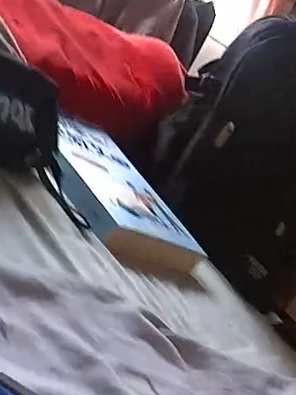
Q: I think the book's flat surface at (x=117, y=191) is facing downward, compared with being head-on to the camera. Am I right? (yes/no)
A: no
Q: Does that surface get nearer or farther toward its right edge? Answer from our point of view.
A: farther
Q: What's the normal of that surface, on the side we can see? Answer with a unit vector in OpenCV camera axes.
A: x=0.62, y=-0.76, z=-0.23
